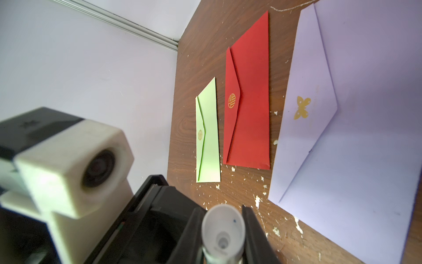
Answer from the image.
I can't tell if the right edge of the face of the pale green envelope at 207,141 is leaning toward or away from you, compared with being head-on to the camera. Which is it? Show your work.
Normal (right, down, forward): x=-0.86, y=-0.13, z=-0.49
Result: Toward
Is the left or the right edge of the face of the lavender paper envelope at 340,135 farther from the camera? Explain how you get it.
Normal (right, down, forward): x=-0.86, y=-0.14, z=-0.48
Result: Left
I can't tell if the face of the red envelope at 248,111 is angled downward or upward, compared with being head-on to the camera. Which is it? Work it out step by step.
Normal (right, down, forward): x=-0.86, y=-0.13, z=-0.50
Result: Up
